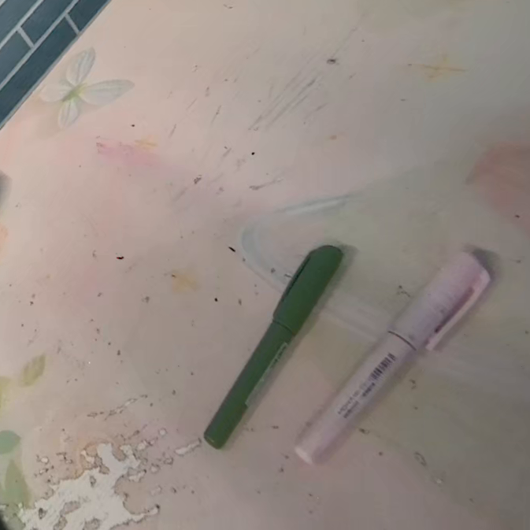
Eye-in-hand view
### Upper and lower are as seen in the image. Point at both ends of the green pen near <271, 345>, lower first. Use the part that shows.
<210, 445> and <333, 244>

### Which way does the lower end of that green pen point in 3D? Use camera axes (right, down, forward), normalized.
(-0.50, 0.82, -0.30)

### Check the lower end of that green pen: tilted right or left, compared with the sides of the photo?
left

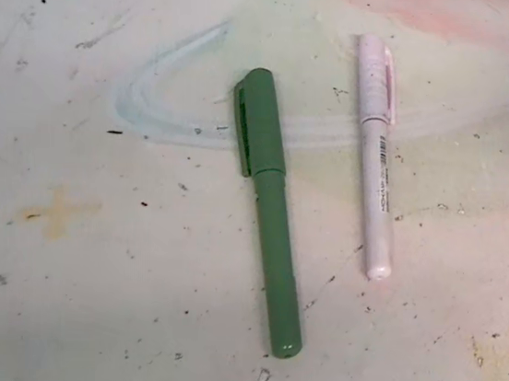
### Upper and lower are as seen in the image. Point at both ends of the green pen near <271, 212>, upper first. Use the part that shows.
<250, 68> and <291, 356>

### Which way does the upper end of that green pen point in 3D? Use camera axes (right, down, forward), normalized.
(-0.11, -0.82, 0.56)

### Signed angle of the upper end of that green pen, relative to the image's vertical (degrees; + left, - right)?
8

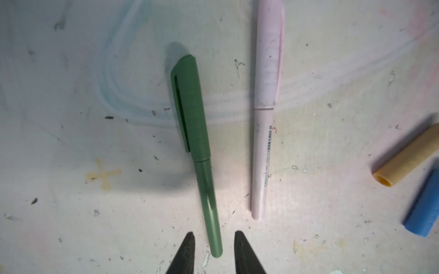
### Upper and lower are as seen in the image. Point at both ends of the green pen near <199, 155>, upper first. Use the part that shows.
<178, 55> and <219, 256>

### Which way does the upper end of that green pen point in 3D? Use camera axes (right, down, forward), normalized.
(-0.17, -0.96, -0.22)

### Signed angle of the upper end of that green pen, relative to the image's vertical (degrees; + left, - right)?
11

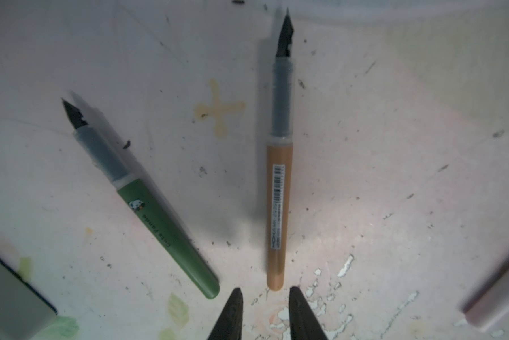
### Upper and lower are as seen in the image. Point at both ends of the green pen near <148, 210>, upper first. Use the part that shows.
<58, 100> and <216, 295>

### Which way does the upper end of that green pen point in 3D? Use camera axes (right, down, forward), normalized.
(-0.52, -0.83, -0.19)

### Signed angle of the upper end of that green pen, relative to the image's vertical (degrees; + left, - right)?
39

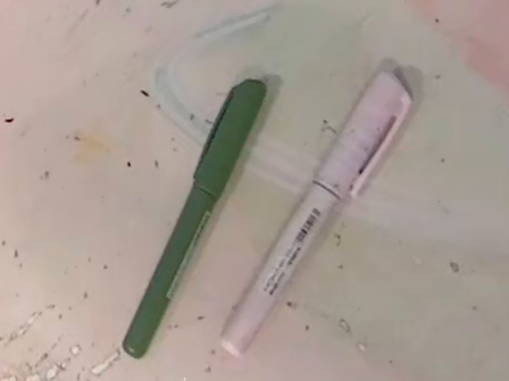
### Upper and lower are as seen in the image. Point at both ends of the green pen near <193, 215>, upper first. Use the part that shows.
<254, 77> and <131, 356>

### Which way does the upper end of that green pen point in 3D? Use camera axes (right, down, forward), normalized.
(0.42, -0.89, 0.18)

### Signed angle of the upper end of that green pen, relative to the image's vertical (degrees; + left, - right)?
-24

